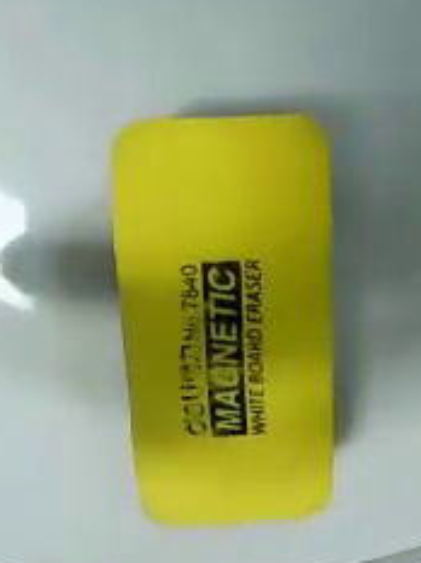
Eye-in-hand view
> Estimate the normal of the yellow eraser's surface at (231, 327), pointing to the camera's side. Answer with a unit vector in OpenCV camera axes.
(-0.02, 0.21, -0.98)
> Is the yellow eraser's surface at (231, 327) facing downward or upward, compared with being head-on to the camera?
Downward.
